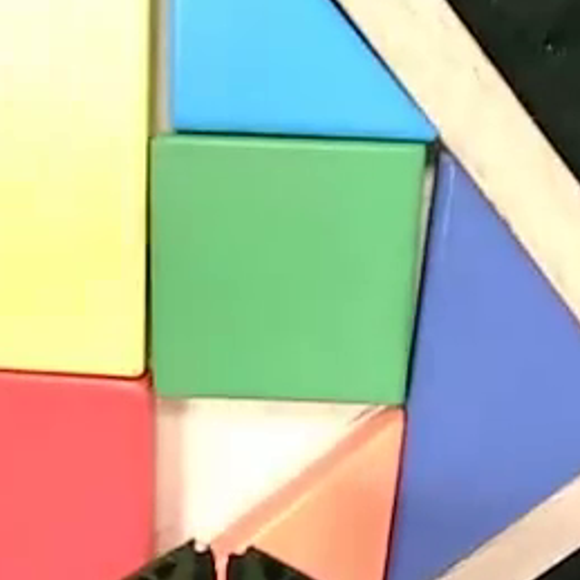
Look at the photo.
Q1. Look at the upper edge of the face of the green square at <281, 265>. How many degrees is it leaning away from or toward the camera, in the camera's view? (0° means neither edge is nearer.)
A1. 10 degrees toward

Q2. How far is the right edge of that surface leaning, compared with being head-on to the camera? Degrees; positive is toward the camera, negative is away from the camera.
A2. 5

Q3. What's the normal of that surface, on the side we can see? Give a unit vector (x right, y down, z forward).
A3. (-0.07, 0.19, -0.98)

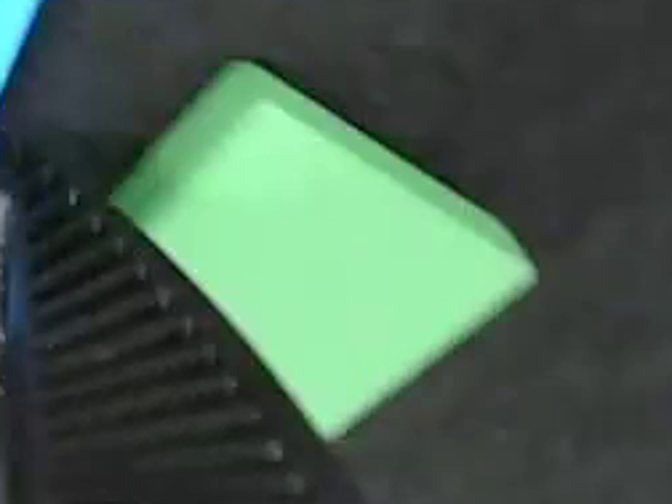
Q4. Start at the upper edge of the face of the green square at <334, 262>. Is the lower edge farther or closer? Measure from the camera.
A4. farther

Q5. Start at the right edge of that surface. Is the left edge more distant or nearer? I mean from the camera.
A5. nearer

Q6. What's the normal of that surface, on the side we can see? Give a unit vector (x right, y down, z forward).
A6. (0.27, 0.62, -0.74)

